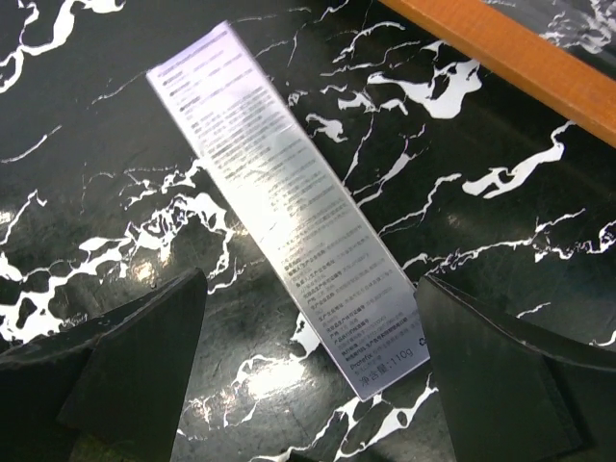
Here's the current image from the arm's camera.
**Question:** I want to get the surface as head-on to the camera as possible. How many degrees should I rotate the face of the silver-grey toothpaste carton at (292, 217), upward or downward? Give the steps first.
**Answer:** Normal (right, down, forward): [-0.10, -0.09, -0.99]
Result: turn it down by 7°

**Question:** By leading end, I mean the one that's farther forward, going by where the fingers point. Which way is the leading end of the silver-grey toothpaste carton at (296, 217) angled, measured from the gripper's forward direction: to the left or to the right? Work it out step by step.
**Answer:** Ends: upper (182, 48); lower (404, 376)
Axis, lower to upper (right, down, forward): [-0.56, -0.82, 0.13]
Fingers: [0.00, -0.76, 0.65]
Result: left

